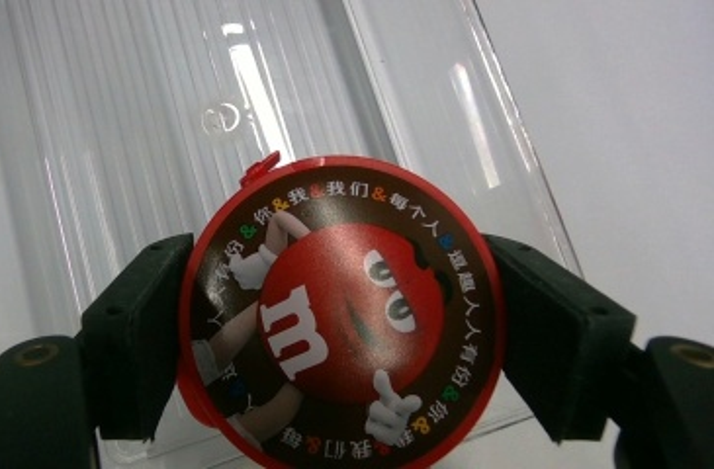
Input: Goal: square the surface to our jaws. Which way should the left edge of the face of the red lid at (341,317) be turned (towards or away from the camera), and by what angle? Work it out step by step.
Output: Normal (right, down, forward): x=0.14, y=-0.11, z=-0.98
Line between the fingertips: x=0.99, y=0.01, z=0.14
Result: 0°.
